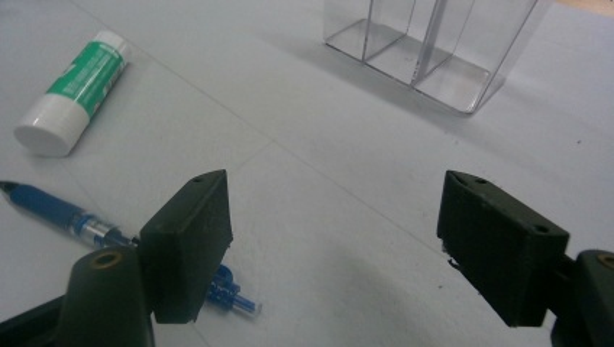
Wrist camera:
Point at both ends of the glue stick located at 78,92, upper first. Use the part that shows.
119,36 and 34,152
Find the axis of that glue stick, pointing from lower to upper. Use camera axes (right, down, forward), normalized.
(0.03, -0.80, 0.60)
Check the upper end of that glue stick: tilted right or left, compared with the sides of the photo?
Right.
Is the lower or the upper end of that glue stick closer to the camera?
Lower.
